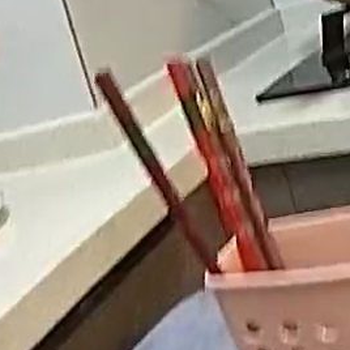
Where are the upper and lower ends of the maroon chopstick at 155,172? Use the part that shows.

100,71 and 213,273

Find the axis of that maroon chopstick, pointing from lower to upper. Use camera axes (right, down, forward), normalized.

[-0.48, -0.85, -0.20]

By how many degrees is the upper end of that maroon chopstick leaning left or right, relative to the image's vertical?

left by 29°

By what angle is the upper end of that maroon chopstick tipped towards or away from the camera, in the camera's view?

towards the camera by 11°

